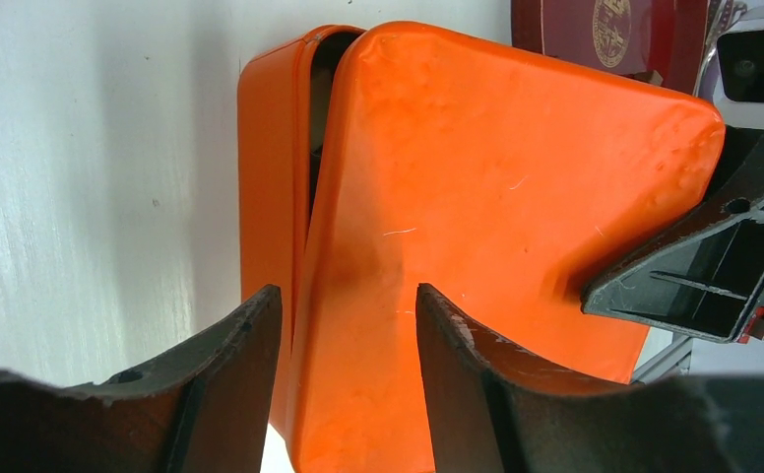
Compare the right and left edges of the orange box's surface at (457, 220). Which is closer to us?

Left

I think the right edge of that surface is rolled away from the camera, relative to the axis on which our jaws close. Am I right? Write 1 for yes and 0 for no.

1

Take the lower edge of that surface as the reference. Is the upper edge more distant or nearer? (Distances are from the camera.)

Nearer

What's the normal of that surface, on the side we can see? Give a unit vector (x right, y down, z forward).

(0.41, 0.29, -0.87)

